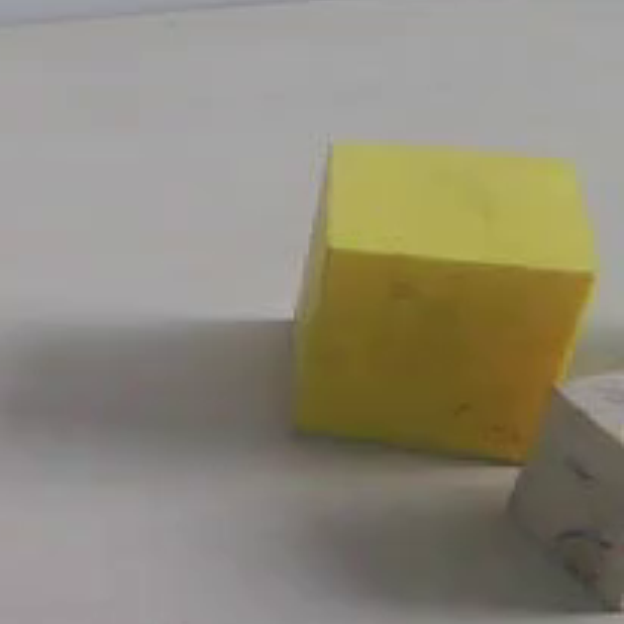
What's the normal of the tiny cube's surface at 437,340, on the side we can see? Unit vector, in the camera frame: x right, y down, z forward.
(-0.03, 0.55, -0.84)
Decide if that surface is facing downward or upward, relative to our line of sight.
Down.
